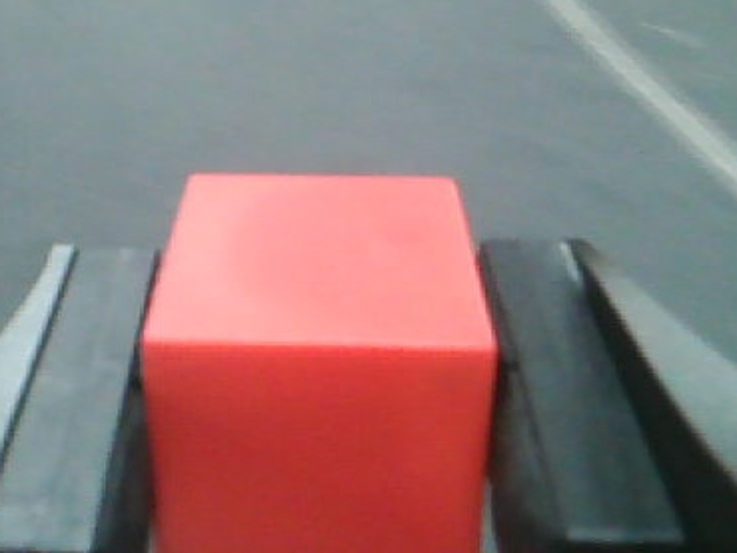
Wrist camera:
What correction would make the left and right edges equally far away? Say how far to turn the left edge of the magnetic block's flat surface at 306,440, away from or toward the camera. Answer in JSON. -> {"turn": "away", "degrees": 1}
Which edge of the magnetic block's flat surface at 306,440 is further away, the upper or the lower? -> The lower edge
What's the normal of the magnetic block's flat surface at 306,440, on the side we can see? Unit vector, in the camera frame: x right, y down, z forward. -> (0.06, 0.48, -0.88)
